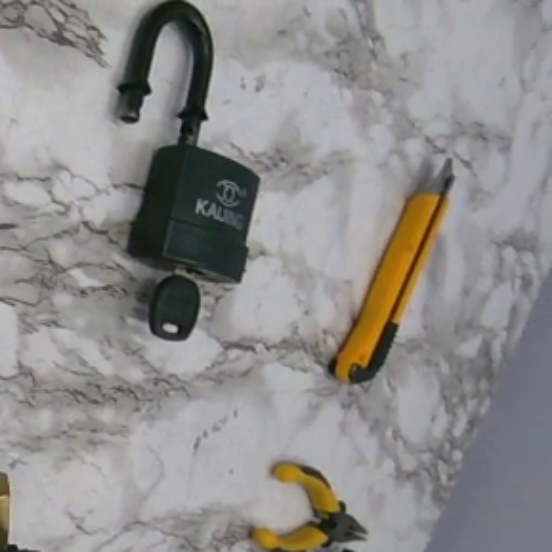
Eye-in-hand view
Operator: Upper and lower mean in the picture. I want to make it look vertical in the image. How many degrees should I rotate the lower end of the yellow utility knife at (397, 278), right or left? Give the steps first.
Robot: Ends: lower (351, 384); upper (448, 159)
Result: turn it 23° right
